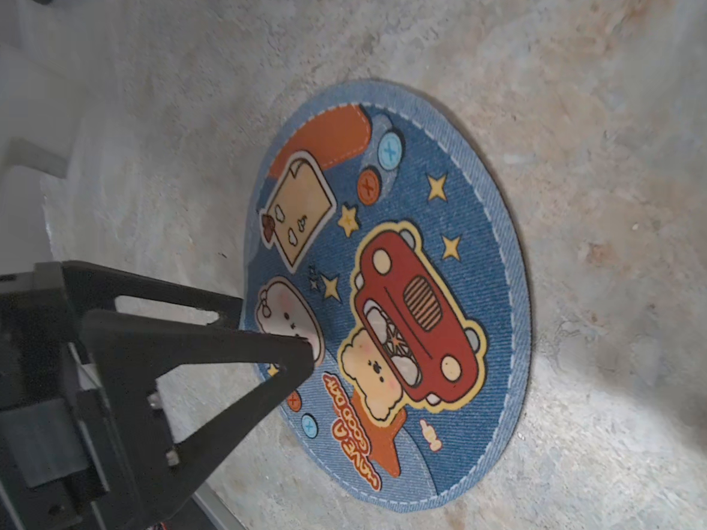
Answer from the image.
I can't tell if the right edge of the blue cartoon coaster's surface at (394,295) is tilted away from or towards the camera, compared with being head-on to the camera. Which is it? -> Towards the camera.
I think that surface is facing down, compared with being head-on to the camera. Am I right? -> Yes.
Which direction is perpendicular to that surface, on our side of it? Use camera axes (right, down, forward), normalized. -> [-0.76, 0.07, -0.65]
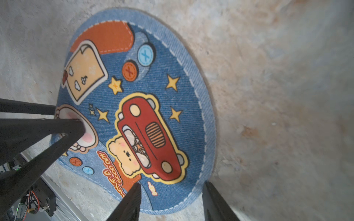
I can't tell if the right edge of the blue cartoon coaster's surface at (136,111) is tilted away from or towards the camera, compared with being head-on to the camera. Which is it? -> Towards the camera.
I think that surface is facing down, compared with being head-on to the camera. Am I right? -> Yes.
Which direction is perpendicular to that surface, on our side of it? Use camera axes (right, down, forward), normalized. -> [-0.37, 0.24, -0.90]
